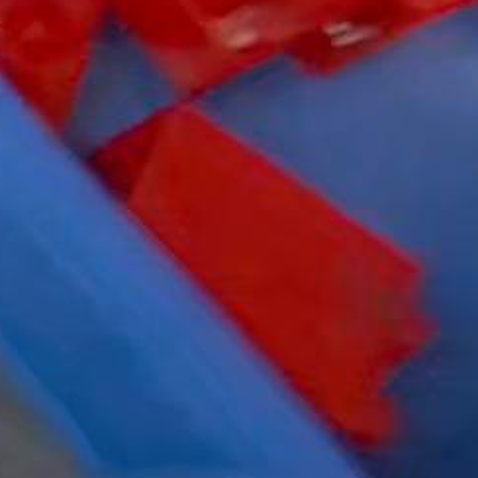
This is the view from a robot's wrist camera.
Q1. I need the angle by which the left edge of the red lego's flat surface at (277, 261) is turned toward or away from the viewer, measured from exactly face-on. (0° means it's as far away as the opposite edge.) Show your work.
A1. Normal (right, down, forward): x=0.50, y=-0.32, z=-0.81
Result: 32 degrees toward

